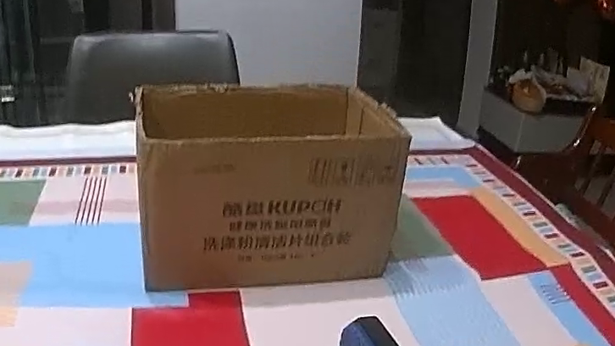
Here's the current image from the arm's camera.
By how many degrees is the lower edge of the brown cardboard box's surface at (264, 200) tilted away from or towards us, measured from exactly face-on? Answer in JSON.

{"direction": "away", "degrees": 30}

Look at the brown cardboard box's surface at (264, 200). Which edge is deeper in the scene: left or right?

The right edge

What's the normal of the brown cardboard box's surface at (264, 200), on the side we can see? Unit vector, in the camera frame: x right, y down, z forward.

[0.26, 0.45, -0.85]

